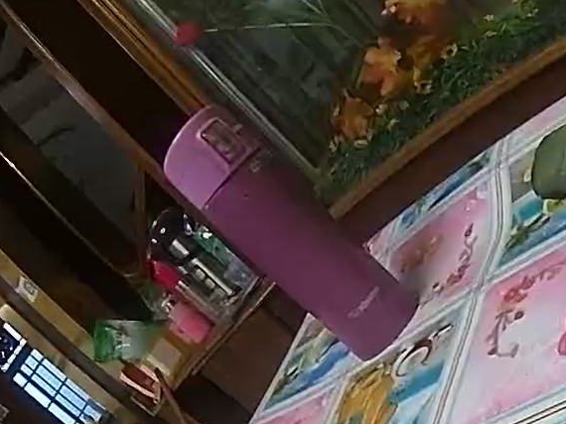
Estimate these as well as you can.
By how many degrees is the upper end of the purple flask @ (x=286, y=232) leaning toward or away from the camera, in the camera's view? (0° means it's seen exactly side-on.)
6 degrees toward the camera.

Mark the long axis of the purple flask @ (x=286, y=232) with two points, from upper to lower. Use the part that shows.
(x=184, y=125) and (x=394, y=339)

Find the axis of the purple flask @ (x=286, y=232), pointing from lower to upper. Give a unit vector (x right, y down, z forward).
[-0.71, -0.70, -0.08]

